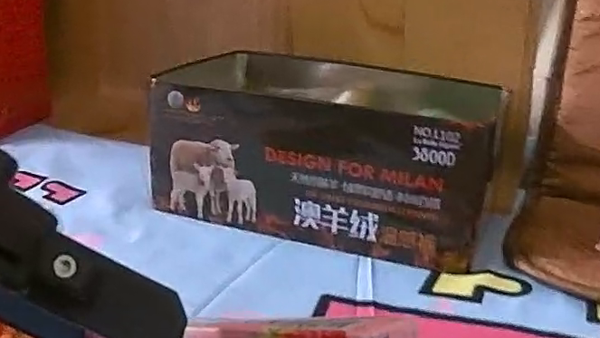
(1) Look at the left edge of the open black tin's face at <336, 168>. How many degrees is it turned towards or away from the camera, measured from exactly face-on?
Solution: Away by 20 degrees
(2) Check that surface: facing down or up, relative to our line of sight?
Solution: Down
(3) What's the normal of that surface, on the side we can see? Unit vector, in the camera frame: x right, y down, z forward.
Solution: x=-0.38, y=0.26, z=-0.89
